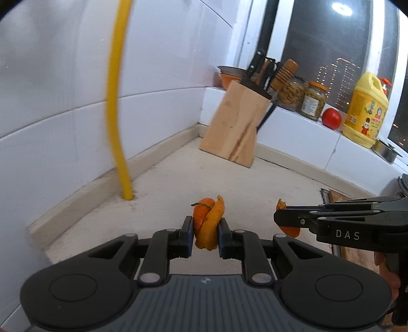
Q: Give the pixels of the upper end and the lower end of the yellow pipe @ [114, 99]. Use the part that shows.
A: [122, 0] and [123, 201]
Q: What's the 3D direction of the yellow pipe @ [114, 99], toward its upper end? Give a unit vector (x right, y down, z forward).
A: (0.11, -0.88, -0.47)
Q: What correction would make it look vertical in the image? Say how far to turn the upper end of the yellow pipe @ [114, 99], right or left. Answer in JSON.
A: {"turn": "none", "degrees": 0}
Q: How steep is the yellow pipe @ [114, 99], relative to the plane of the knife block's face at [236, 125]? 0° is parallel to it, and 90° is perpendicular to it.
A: 0 degrees
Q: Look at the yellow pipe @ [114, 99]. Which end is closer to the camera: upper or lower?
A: the upper end
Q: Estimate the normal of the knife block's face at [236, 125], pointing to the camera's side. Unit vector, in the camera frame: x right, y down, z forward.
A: (-0.36, 0.40, -0.85)
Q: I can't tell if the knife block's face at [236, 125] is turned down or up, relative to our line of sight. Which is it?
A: down
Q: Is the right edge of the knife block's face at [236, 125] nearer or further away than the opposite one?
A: nearer
